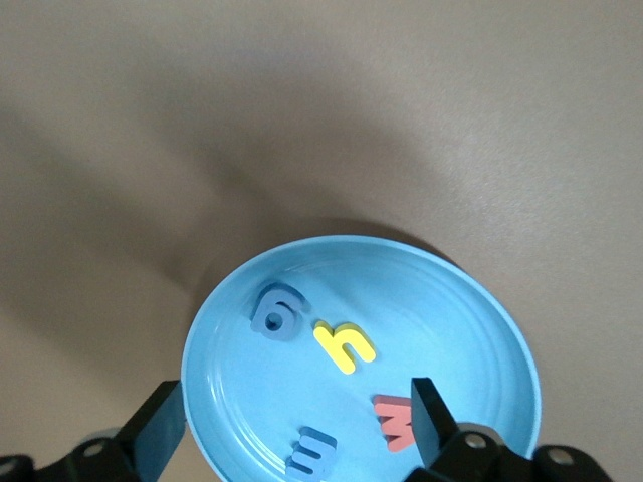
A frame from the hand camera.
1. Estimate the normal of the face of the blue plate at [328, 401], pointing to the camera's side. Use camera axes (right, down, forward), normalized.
[-0.14, 0.25, -0.96]
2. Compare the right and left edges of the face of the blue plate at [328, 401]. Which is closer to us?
right
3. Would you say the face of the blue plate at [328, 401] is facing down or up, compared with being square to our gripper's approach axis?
down
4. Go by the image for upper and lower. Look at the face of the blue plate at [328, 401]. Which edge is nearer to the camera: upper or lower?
upper
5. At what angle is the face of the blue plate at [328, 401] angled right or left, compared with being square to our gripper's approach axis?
left by 8°
